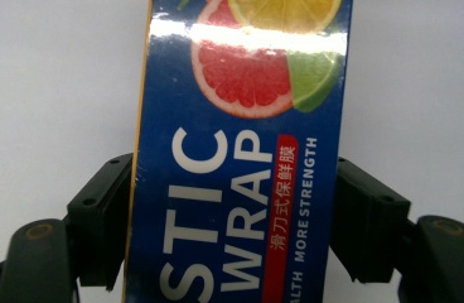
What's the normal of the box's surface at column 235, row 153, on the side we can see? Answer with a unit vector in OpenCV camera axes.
x=0.05, y=0.02, z=-1.00

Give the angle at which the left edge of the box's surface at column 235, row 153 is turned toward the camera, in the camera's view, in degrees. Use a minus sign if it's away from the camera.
3

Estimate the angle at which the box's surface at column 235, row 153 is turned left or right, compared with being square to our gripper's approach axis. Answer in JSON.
{"direction": "left", "degrees": 4}

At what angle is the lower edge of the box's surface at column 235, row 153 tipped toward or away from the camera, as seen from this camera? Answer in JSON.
{"direction": "away", "degrees": 2}

